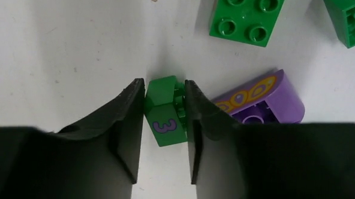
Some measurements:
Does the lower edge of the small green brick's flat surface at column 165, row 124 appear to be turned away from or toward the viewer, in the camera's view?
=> Away.
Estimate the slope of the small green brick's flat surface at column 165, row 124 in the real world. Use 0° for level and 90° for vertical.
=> 3 degrees.
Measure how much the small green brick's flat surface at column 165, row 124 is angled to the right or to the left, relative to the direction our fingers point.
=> Left by 5 degrees.
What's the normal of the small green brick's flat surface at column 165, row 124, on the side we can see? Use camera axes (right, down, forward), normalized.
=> (-0.06, 0.63, -0.78)
